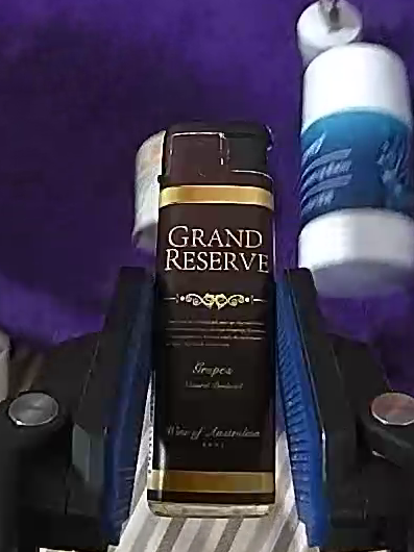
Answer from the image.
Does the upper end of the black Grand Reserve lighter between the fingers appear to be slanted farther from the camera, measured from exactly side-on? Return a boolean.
True

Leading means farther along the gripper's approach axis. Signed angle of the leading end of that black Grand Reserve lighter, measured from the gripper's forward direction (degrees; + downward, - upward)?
-44

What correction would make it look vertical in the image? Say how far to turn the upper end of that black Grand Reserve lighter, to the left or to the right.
Turn it right by 1°.

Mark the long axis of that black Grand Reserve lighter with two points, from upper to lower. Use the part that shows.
(215, 123) and (219, 515)

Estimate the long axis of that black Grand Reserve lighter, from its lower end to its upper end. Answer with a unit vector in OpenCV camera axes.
[0.00, -0.96, 0.29]

